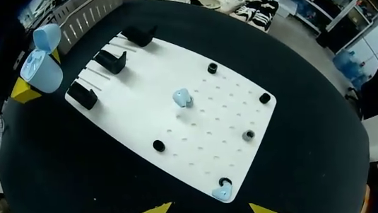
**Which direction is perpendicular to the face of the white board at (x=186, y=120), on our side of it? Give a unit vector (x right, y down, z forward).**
(0.02, -0.42, -0.91)

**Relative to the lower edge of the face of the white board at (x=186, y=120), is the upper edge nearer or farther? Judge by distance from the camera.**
farther

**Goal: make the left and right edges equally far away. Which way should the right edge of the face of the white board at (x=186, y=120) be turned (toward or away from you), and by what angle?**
0°

